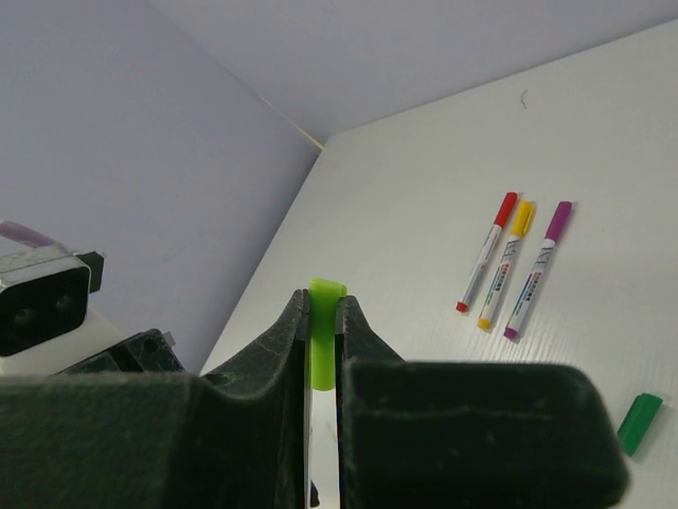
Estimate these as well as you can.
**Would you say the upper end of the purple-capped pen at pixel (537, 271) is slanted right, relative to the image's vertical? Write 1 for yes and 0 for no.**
1

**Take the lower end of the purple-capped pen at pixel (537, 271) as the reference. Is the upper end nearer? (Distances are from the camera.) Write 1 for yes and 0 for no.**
0

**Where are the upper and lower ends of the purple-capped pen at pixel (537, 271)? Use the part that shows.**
(567, 201) and (508, 338)

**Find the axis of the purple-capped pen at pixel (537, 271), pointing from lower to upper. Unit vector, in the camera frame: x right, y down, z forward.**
(0.48, -0.86, 0.20)

